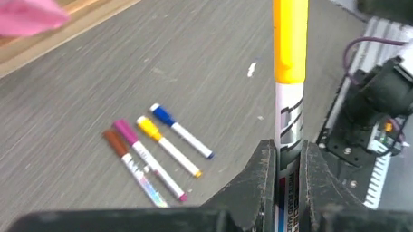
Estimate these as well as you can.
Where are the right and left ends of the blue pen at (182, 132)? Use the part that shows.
(212, 157) and (152, 106)
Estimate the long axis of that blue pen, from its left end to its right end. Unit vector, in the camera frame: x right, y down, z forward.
x=0.75, y=0.65, z=-0.12
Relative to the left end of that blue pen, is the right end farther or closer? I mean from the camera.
closer
